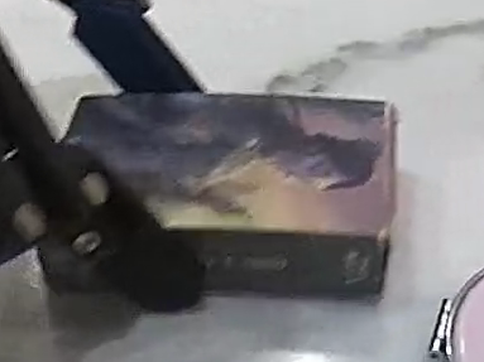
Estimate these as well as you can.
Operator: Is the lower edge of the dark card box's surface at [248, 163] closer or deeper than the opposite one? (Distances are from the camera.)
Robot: closer
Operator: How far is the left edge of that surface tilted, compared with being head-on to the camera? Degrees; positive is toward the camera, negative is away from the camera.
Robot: -2
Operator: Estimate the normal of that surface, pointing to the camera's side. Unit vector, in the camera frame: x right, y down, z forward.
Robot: x=-0.03, y=-0.72, z=-0.69
